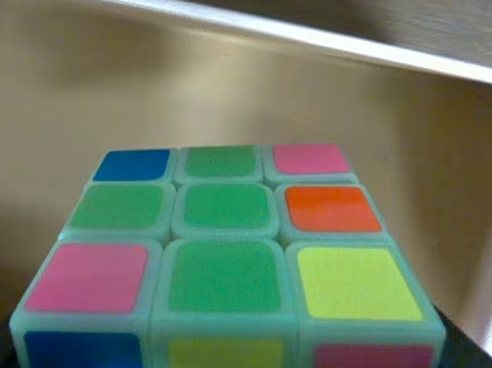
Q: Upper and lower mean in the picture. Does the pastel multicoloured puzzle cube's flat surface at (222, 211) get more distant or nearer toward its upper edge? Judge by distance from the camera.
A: More distant.
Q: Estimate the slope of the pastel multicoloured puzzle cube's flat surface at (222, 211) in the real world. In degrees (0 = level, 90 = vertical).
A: 75 deg.
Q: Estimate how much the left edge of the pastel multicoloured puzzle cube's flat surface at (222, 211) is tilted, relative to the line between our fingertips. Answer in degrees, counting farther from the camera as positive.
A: 3
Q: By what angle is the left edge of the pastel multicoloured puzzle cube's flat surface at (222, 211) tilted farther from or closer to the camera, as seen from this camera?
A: Farther by 4 deg.
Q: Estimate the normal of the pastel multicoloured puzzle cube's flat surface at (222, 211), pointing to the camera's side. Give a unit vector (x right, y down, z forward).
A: [-0.01, -0.85, -0.52]
